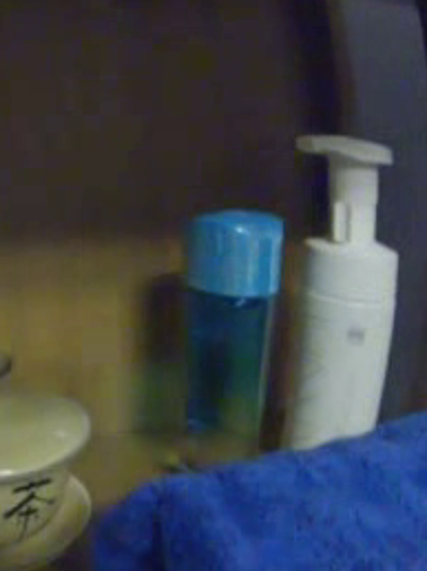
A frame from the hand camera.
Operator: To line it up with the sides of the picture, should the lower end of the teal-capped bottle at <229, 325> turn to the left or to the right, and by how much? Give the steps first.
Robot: Ends: lower <217, 440>; upper <234, 209>
Result: turn it 4 degrees to the right
